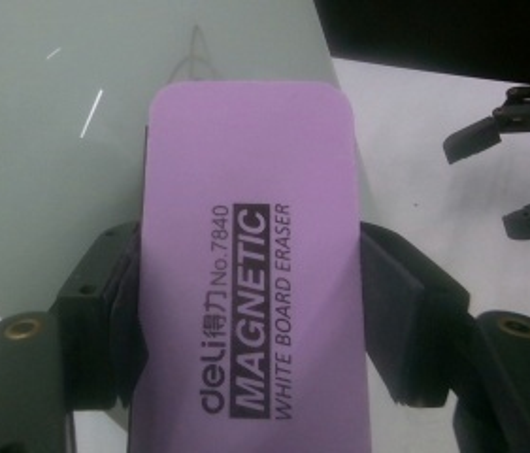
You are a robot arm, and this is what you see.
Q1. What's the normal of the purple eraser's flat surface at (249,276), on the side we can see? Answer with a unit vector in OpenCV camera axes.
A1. x=0.16, y=-0.20, z=-0.97

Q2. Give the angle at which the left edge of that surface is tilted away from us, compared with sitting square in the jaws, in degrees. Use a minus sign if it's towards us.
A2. -1

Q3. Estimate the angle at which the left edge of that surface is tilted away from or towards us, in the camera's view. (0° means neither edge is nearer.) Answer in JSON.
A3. {"direction": "towards", "degrees": 7}

